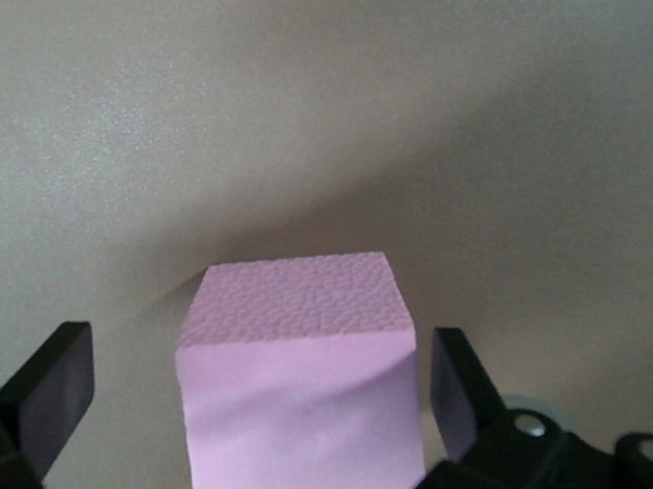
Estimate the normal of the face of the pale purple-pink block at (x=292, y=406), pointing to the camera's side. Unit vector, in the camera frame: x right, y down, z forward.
x=0.05, y=0.27, z=-0.96
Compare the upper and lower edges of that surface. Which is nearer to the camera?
The upper edge
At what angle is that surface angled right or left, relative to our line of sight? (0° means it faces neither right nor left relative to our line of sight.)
0 degrees
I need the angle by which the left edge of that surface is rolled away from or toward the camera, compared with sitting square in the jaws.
0 degrees
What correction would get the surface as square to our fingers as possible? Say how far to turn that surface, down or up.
0 degrees
